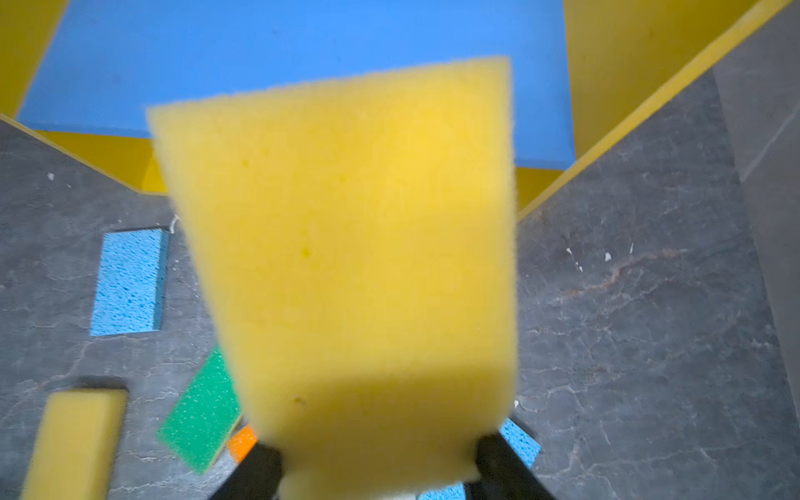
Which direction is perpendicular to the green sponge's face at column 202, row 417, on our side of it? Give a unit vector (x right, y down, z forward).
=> [0.04, -0.25, -0.97]
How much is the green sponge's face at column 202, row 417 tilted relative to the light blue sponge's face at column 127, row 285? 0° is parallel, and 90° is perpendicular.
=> 1 degree
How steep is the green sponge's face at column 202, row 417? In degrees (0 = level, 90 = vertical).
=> 1 degree
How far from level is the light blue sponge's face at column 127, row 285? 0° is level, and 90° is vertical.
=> 0 degrees
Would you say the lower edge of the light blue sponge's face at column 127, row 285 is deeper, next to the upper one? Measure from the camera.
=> no
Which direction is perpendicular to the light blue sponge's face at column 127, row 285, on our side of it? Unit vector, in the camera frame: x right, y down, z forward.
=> [0.03, -0.25, -0.97]
